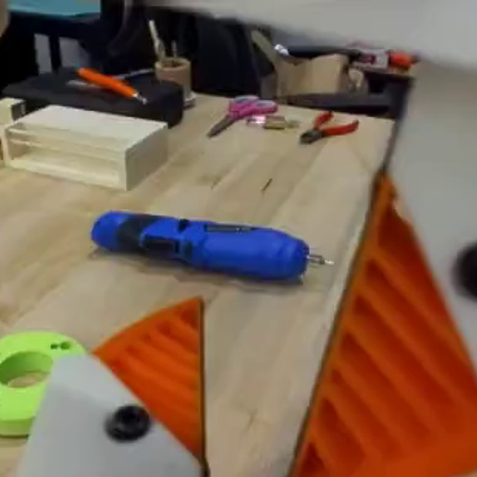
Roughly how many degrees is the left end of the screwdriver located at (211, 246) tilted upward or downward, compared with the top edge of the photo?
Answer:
10° upward
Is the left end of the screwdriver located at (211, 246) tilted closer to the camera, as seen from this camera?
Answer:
No
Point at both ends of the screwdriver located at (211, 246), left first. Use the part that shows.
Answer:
(92, 226) and (331, 266)
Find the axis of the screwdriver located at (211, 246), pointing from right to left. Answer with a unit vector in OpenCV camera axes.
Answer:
[-0.96, -0.16, 0.24]
